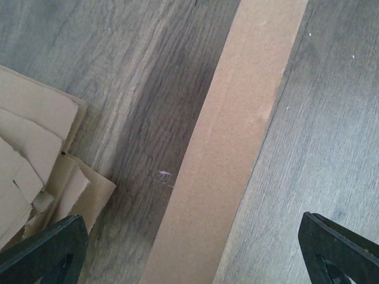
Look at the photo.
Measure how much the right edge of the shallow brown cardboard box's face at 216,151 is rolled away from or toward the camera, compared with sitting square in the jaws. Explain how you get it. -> Normal (right, down, forward): (-0.28, -0.20, -0.94)
Line between the fingertips: (1.00, -0.01, -0.02)
Result: toward the camera by 15 deg
